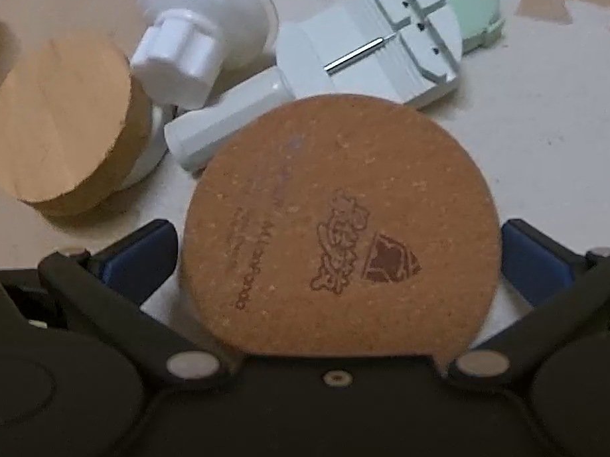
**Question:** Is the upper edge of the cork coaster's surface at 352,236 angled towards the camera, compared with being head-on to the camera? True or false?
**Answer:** False.

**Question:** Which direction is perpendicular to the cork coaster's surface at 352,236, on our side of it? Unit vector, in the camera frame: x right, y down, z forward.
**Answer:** [-0.08, -0.23, -0.97]

